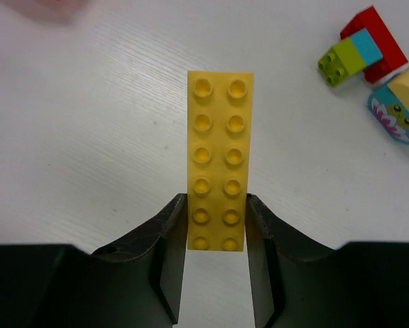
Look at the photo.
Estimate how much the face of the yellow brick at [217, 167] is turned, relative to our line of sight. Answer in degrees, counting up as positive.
-13

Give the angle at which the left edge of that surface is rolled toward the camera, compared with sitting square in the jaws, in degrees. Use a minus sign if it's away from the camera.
0

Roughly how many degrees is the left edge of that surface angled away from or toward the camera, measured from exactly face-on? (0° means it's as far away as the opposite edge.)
away by 1°

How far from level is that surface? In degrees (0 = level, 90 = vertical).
19°

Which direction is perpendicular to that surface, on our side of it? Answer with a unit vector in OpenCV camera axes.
(-0.06, 0.21, -0.98)

